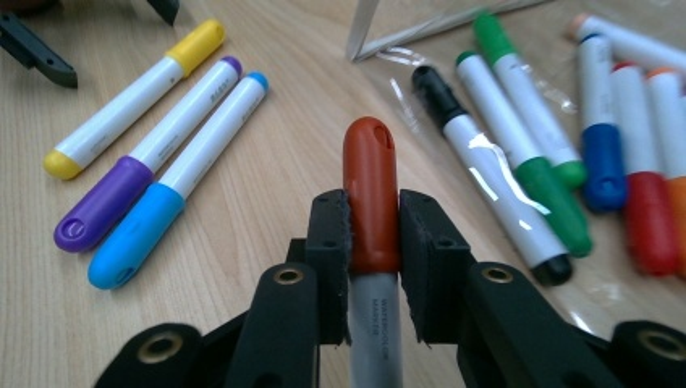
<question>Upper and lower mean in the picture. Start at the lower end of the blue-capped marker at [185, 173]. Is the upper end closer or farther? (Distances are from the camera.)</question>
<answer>Farther</answer>
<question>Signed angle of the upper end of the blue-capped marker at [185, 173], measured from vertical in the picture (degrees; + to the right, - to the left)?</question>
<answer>39</answer>
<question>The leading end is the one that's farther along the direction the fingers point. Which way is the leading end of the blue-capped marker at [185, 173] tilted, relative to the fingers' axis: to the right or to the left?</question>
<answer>Right</answer>
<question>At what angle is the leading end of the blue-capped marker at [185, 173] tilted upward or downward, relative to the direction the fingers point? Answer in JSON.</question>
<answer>{"direction": "up", "degrees": 38}</answer>
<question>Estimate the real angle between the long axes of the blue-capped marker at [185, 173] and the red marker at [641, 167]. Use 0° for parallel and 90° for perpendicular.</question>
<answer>3 degrees</answer>
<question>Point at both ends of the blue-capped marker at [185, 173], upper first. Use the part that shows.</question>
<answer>[263, 75] and [95, 285]</answer>
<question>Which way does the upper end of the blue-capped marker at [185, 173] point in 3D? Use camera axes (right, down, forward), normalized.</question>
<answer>x=0.36, y=-0.77, z=0.53</answer>
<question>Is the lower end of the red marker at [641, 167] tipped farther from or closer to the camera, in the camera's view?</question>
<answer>Closer</answer>
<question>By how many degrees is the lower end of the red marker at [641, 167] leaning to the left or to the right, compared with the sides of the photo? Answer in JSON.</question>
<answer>{"direction": "right", "degrees": 9}</answer>
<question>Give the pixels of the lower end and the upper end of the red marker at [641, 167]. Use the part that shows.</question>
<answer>[658, 274] and [625, 62]</answer>
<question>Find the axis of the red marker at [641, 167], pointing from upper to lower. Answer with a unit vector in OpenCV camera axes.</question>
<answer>x=-0.32, y=0.79, z=-0.51</answer>
